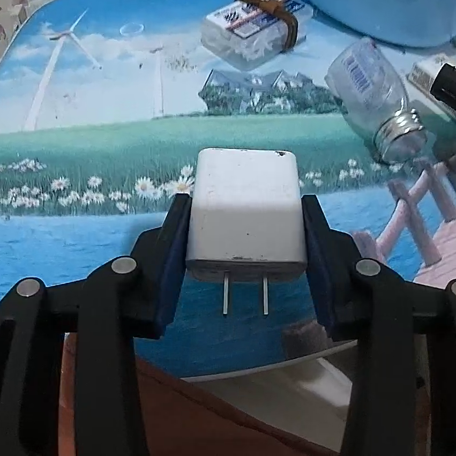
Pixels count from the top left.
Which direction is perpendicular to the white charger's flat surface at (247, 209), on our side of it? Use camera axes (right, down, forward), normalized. (0.02, -0.41, -0.91)
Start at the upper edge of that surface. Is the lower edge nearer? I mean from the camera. Yes
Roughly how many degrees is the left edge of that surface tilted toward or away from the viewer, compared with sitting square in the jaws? Toward the viewer by 3°
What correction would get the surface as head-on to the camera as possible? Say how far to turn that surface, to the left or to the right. Turn it to the left by 4°
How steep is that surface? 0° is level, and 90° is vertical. 2°
